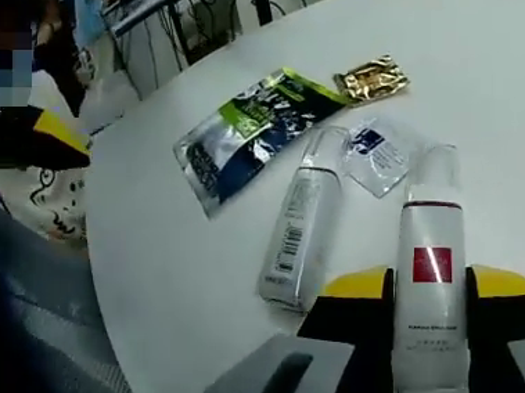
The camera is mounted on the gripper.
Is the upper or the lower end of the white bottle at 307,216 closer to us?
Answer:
The lower end.
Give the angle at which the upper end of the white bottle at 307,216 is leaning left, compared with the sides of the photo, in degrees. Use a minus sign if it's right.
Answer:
-14
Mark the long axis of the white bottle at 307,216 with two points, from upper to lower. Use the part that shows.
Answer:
334,125 and 288,309
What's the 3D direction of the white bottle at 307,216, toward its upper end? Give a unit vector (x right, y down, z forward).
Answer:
[0.33, -0.81, 0.49]
